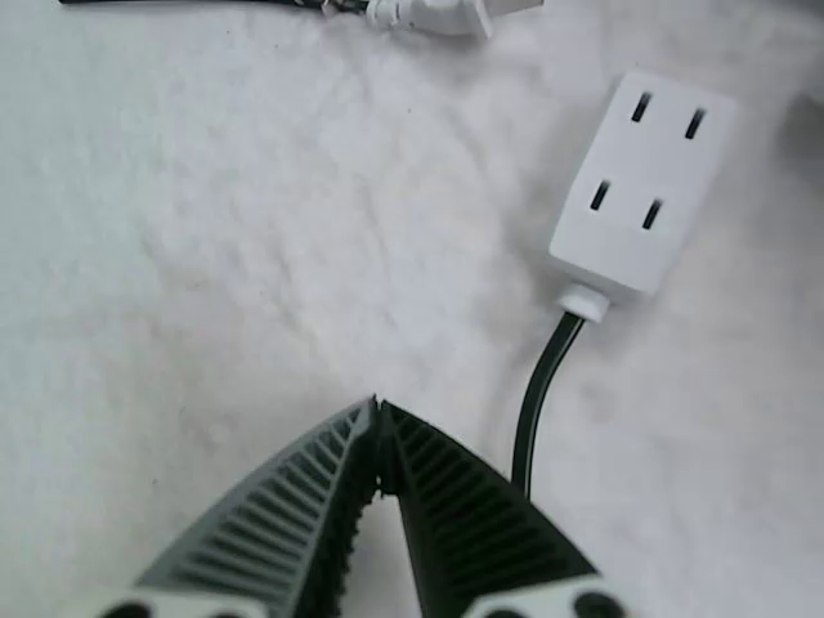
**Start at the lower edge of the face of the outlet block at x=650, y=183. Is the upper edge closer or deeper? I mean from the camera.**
deeper

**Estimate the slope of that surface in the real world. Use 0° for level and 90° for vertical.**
1 deg

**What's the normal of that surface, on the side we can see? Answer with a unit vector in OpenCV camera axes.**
x=-0.27, y=-0.07, z=-0.96

